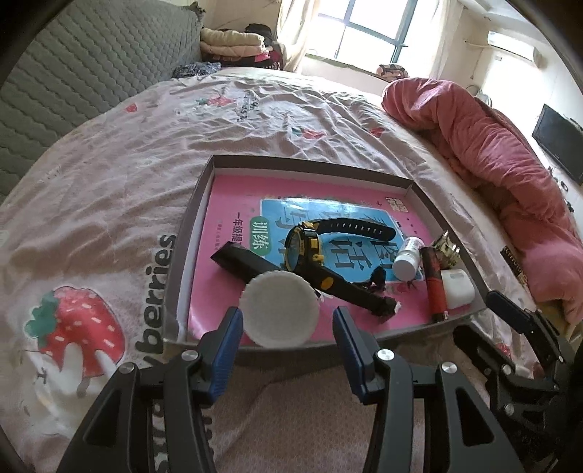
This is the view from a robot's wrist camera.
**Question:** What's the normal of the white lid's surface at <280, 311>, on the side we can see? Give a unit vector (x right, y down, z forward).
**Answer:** (0.07, -0.28, -0.96)

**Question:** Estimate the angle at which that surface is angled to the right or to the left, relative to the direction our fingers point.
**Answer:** to the right by 3 degrees

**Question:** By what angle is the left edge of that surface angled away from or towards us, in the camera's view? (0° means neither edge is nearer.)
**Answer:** towards us by 1 degree

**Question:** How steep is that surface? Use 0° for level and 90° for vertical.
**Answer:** 27 degrees

